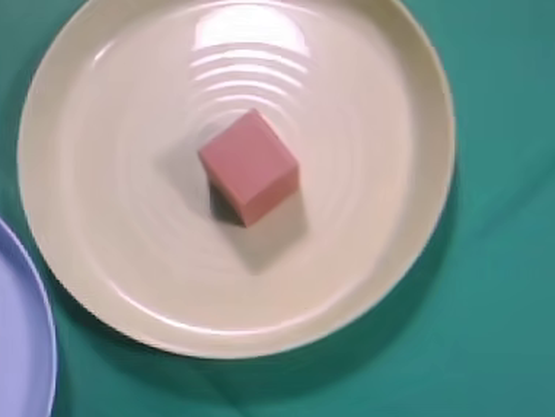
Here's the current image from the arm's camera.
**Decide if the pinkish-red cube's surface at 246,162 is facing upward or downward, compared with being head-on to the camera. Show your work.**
Normal (right, down, forward): [-0.03, -0.24, -0.97]
Result: up

